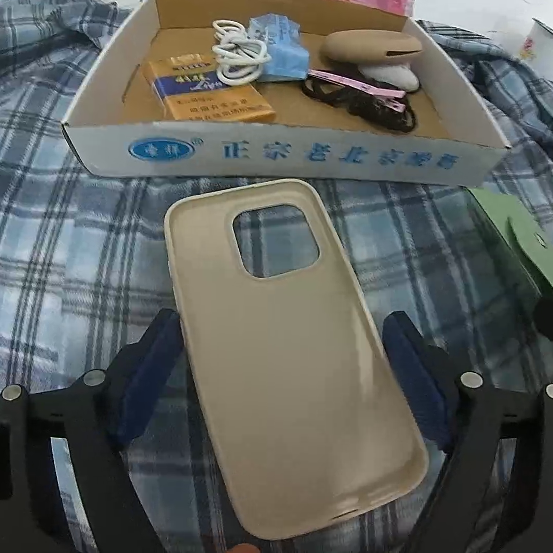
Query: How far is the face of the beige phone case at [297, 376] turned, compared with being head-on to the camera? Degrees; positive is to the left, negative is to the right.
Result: -9
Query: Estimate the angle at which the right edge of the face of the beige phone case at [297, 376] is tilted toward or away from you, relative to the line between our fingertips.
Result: 6° away
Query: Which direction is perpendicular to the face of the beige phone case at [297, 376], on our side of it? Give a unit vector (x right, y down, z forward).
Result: [0.10, -0.42, -0.90]
